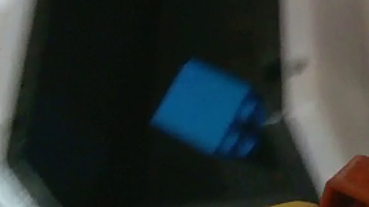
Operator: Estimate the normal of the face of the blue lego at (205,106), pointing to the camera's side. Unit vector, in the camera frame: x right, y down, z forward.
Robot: (-0.53, -0.23, -0.82)
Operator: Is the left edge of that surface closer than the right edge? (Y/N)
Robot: N
